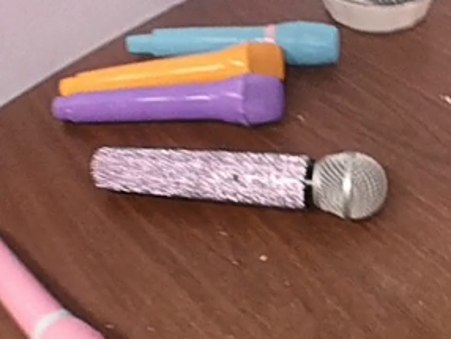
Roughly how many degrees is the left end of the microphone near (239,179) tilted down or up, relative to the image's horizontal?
4° up
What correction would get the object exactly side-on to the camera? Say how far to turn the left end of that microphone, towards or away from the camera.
turn it 21° towards the camera
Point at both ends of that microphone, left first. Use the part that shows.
(91,169) and (387,187)
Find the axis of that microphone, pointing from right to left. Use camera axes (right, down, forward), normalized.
(-0.93, -0.05, 0.36)
